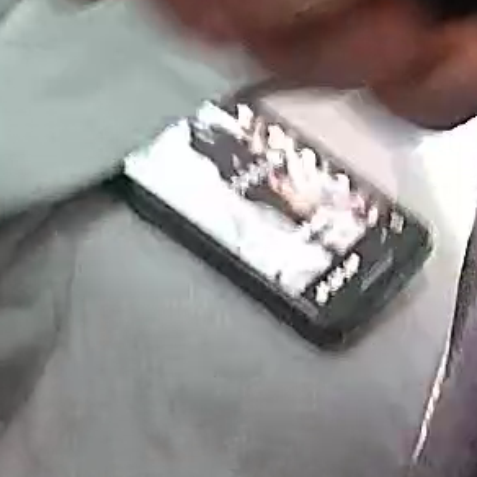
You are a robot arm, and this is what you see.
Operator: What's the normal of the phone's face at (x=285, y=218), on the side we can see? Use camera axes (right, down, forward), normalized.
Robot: x=0.36, y=-0.72, z=-0.59
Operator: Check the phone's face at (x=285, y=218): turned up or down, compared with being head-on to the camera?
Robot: Up
